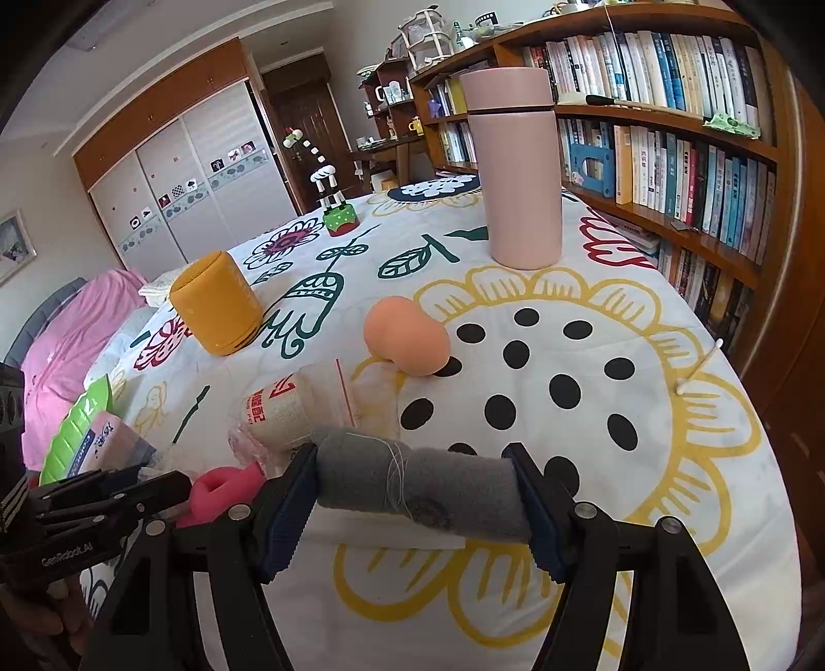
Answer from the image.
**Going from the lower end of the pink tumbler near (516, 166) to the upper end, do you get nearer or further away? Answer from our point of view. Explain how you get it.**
Ends: upper (495, 67); lower (527, 269)
Axis, lower to upper (right, down, forward): [-0.27, -0.71, -0.65]
Result: Nearer

